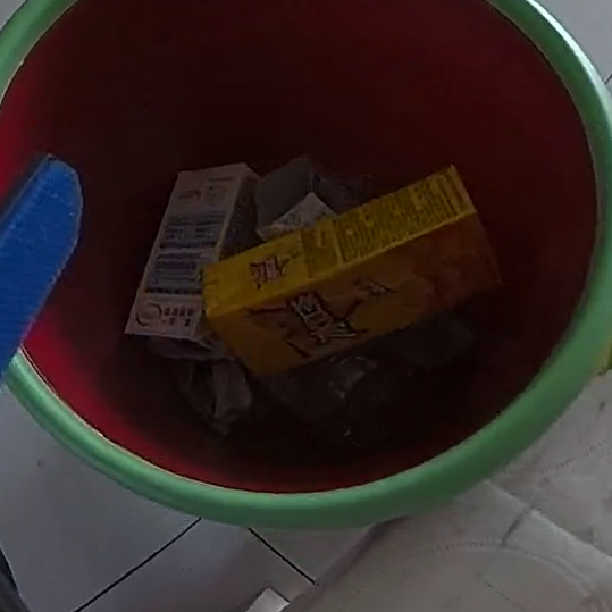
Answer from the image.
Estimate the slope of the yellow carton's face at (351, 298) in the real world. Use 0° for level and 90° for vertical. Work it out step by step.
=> Normal (right, down, forward): [0.24, 0.78, -0.59]
Up: [-0.06, -0.21, -0.98]
Result: 67 degrees
